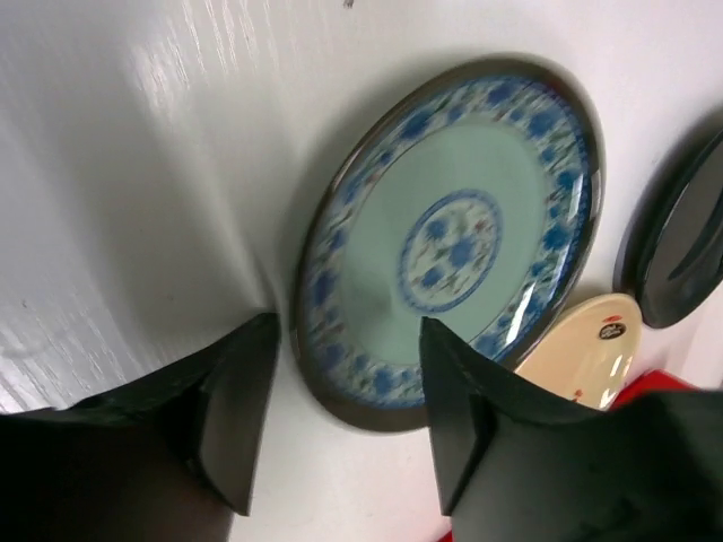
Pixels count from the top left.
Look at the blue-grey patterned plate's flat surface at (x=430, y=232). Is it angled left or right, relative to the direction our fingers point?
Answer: right
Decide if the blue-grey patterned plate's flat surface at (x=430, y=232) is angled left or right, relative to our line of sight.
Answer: right
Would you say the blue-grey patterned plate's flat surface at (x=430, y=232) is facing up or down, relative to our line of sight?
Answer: down
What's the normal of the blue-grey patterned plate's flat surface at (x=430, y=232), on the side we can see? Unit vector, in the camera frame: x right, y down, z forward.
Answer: (0.49, 0.42, -0.77)
